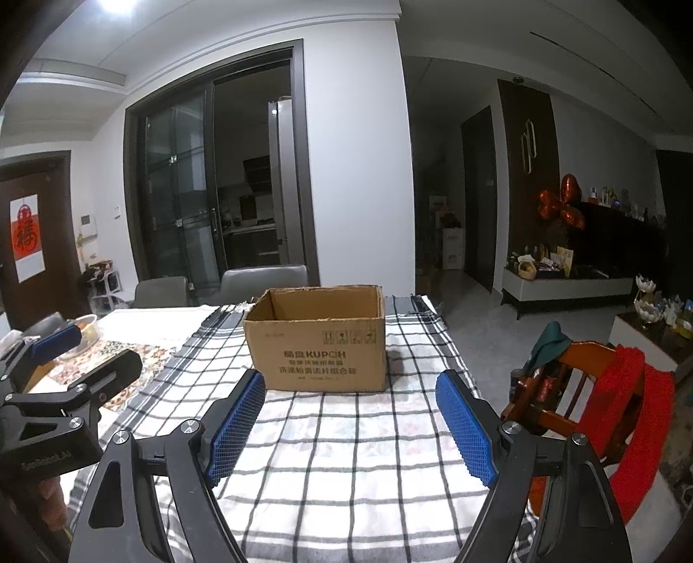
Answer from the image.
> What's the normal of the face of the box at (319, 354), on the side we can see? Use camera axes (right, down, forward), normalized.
[-0.08, 0.35, -0.93]
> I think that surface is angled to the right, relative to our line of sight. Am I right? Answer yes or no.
no
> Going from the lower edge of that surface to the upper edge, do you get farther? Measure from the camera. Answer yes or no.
no
